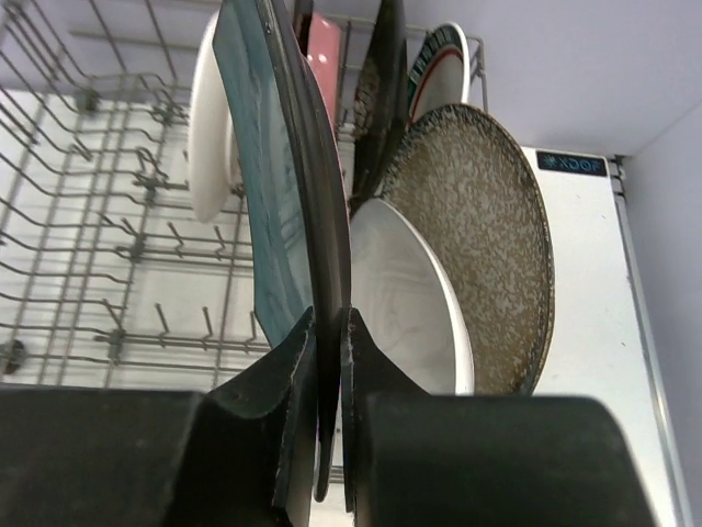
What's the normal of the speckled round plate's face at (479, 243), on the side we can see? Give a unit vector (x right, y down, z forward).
x=-0.95, y=0.04, z=-0.30
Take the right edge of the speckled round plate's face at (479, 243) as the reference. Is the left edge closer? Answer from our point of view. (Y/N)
N
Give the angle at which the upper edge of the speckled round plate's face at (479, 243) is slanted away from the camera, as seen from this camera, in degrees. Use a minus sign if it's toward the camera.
-2
